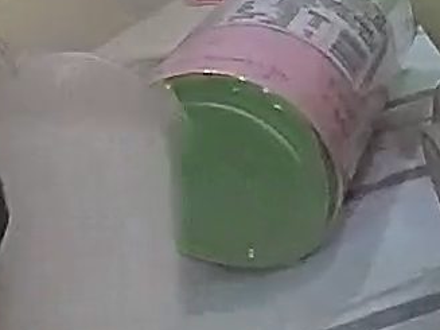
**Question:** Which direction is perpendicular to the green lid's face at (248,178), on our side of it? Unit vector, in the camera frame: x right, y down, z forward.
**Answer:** [-0.30, 0.44, -0.85]

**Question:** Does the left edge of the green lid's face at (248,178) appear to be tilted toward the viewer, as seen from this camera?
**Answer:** no

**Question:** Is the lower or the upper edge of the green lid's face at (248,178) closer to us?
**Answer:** the upper edge

